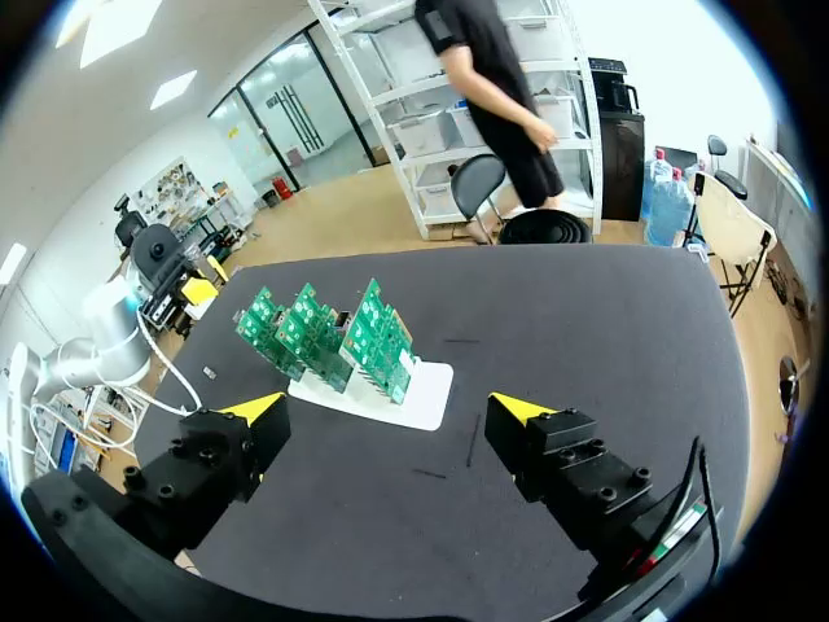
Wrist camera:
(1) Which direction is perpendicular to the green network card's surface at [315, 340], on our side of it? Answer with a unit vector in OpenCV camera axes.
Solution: [0.90, -0.02, -0.43]
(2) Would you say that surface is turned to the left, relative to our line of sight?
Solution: Nope.
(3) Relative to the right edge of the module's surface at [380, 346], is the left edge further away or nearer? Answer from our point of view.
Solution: Nearer.
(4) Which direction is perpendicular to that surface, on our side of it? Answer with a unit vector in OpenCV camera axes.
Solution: [0.91, 0.01, -0.41]
